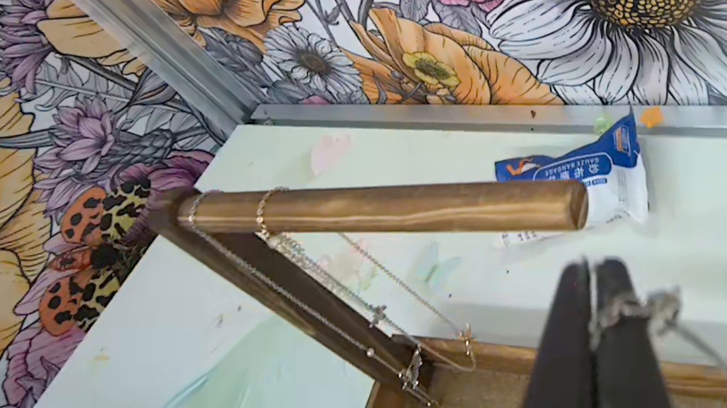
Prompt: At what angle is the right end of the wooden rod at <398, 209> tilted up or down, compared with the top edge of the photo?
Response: 1° up

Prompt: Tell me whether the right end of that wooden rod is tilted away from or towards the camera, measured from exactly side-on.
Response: towards the camera

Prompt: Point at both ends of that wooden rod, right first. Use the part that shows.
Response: <586, 205> and <174, 214>

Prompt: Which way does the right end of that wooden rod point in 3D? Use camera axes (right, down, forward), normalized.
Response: (0.73, 0.03, -0.68)

